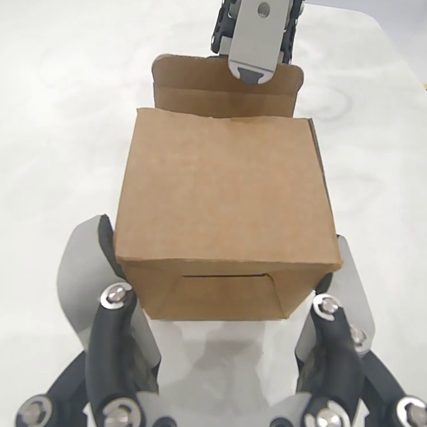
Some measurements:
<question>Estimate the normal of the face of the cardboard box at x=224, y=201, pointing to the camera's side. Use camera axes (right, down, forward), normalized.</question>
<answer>x=0.02, y=-0.61, z=-0.79</answer>
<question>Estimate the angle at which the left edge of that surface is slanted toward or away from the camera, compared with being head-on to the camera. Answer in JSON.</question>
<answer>{"direction": "toward", "degrees": 4}</answer>
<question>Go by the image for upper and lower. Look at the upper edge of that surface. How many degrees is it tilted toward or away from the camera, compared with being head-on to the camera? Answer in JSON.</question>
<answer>{"direction": "away", "degrees": 40}</answer>
